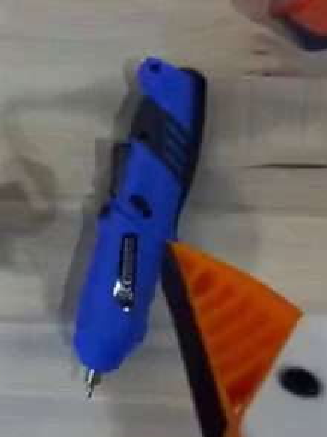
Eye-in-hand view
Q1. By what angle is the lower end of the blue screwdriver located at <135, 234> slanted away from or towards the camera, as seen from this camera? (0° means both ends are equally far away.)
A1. 4° away

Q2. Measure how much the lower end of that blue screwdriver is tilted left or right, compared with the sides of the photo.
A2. 16° left

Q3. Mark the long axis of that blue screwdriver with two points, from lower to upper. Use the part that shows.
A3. <88, 397> and <184, 64>

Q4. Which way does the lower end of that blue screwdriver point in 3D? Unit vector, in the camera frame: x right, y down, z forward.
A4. (-0.27, 0.96, 0.03)

